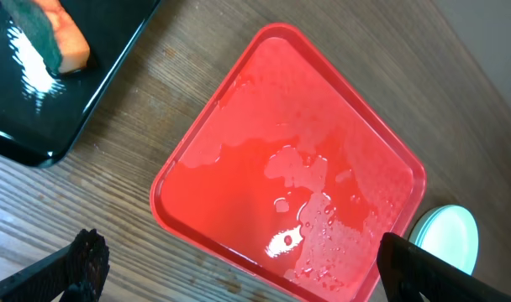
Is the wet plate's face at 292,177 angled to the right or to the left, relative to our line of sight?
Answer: Right
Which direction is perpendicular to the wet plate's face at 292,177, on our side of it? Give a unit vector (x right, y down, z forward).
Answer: (0.42, 0.10, -0.90)
